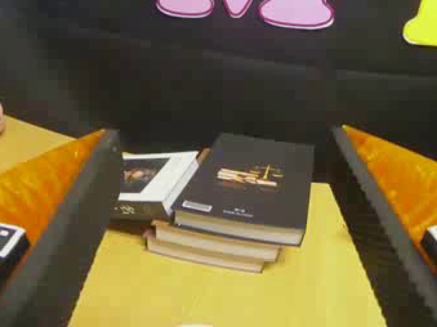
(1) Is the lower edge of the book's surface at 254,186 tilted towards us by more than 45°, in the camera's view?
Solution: Yep
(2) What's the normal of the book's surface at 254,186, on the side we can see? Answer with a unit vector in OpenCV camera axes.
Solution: [0.11, -0.83, -0.55]
